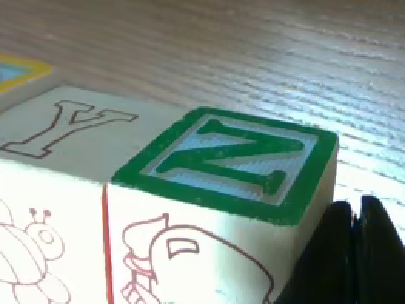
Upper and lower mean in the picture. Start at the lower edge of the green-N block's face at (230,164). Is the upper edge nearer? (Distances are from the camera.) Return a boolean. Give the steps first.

Normal (right, down, forward): (-0.03, -0.86, -0.52)
Result: False

